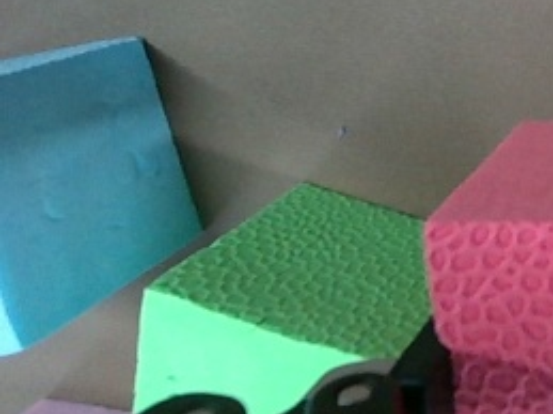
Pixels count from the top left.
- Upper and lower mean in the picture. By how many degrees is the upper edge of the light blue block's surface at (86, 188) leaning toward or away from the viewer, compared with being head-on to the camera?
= 6° away
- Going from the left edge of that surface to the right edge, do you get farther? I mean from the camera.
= yes
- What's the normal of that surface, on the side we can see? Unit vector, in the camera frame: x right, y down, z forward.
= (0.79, -0.07, -0.60)
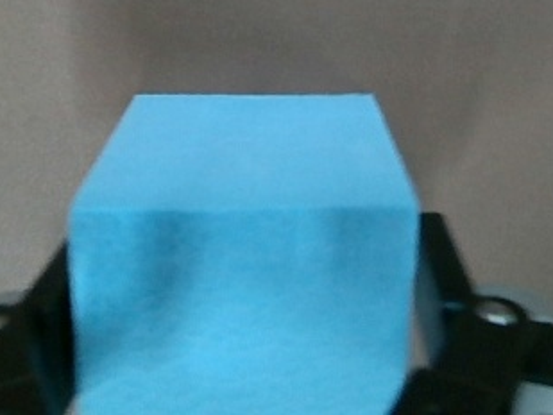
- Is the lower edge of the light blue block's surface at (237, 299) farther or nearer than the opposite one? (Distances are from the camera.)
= farther
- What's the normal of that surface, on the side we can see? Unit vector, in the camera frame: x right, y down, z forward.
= (0.02, 0.42, -0.91)
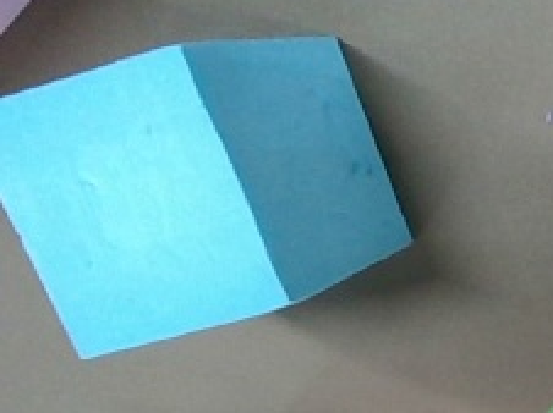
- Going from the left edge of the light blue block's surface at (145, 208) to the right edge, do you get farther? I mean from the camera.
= no
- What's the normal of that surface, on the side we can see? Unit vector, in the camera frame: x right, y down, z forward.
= (-0.54, 0.21, -0.81)
